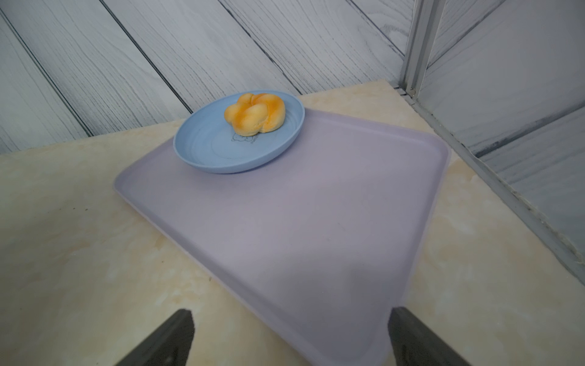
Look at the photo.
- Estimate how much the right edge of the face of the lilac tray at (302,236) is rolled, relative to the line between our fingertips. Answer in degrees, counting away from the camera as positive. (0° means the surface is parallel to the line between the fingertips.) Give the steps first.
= Normal (right, down, forward): (-0.12, -0.69, -0.71)
Line between the fingertips: (1.00, 0.01, 0.01)
Result: -8
